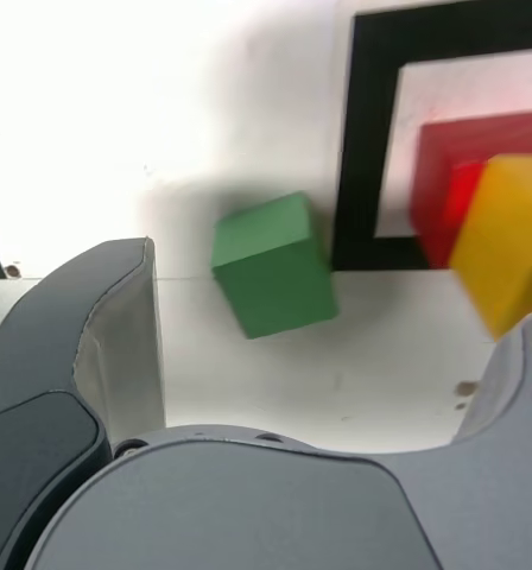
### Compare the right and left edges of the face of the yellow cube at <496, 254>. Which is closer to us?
Right.

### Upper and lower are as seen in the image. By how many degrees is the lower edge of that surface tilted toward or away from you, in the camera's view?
4 degrees toward.

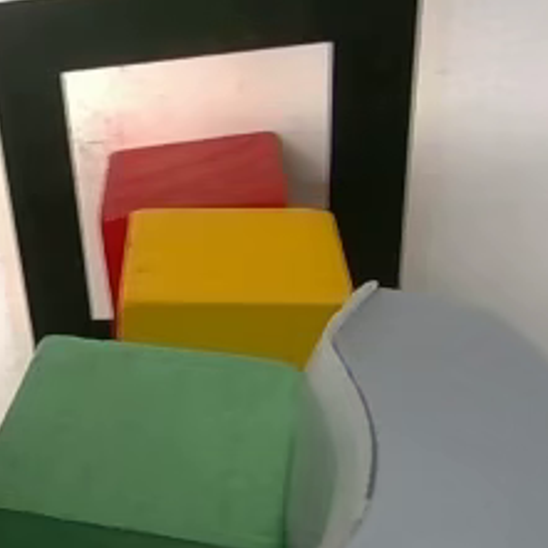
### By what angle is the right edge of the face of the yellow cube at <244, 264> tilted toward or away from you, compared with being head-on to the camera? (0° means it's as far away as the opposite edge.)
4 degrees away.

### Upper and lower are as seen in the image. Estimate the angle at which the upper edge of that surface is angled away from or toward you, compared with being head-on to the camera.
61 degrees away.

